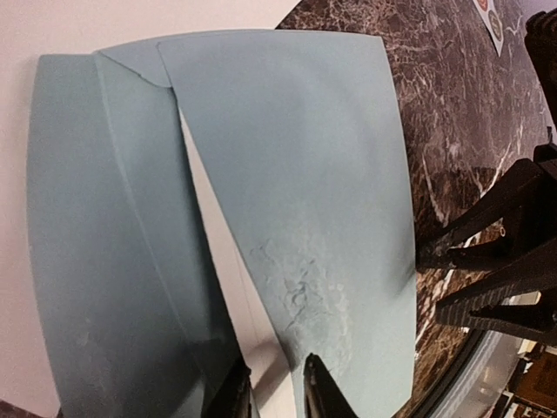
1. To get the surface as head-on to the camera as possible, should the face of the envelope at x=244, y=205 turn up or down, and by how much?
Turn it up by 5°.
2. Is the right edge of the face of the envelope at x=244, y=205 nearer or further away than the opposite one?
Further away.
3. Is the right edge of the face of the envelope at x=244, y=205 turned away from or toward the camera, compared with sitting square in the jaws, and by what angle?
Away from the camera by 31°.
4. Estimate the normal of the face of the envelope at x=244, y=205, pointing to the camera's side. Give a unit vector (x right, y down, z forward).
[0.53, 0.09, -0.85]
